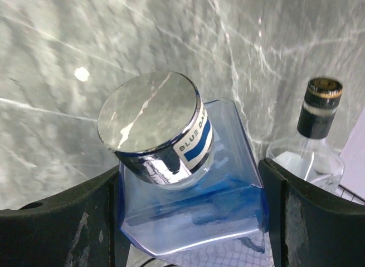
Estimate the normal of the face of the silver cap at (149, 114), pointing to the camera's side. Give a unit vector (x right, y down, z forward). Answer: [-0.28, -0.51, -0.81]
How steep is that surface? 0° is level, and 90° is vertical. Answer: 78 deg
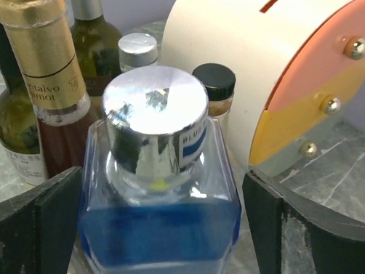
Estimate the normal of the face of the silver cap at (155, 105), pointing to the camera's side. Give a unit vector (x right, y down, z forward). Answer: [0.02, -0.59, -0.80]
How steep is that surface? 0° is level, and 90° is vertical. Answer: 7 deg
